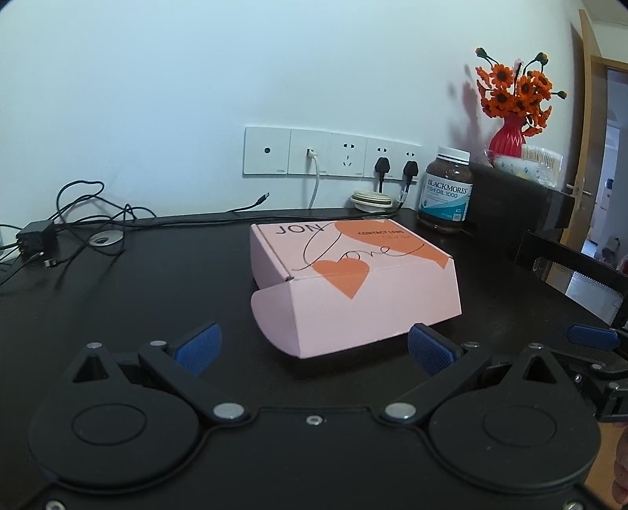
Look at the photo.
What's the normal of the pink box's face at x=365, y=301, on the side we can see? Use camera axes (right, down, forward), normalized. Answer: x=0.38, y=-0.18, z=-0.91
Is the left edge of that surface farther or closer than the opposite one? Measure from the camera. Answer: Closer
